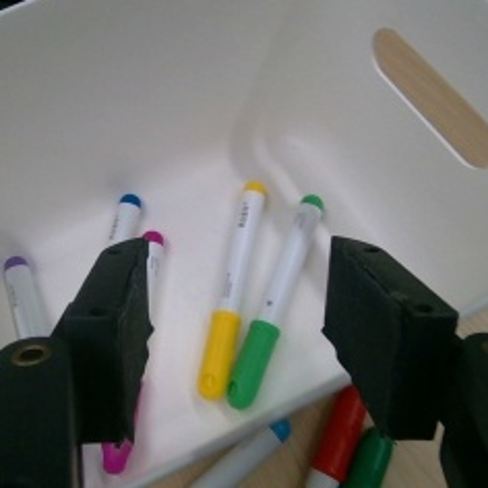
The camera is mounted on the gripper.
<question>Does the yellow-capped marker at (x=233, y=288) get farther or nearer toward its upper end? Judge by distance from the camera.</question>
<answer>farther</answer>
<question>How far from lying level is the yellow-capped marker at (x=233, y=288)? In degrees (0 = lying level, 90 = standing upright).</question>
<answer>1 deg</answer>
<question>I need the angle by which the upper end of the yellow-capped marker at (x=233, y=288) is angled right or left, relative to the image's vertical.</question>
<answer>right by 12 deg</answer>
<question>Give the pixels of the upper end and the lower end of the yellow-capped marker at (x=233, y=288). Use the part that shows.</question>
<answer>(x=255, y=182) and (x=209, y=398)</answer>
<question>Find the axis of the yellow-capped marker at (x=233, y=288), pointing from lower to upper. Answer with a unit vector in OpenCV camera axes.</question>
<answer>[0.19, -0.89, 0.42]</answer>
